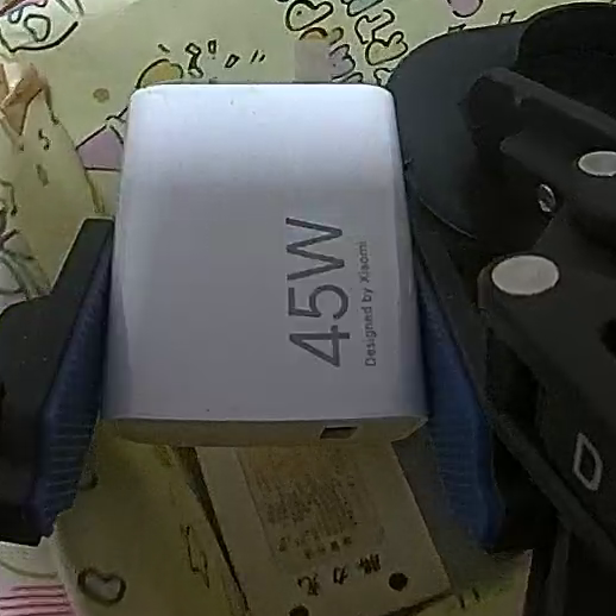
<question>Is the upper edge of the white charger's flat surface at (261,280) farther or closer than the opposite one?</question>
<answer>Farther.</answer>
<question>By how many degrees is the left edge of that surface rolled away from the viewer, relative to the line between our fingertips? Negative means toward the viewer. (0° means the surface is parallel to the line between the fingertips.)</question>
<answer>1</answer>
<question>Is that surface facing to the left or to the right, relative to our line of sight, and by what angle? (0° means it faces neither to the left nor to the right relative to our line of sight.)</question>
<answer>0 degrees.</answer>
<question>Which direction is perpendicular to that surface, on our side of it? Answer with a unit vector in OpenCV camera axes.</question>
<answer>(0.05, -0.30, -0.95)</answer>
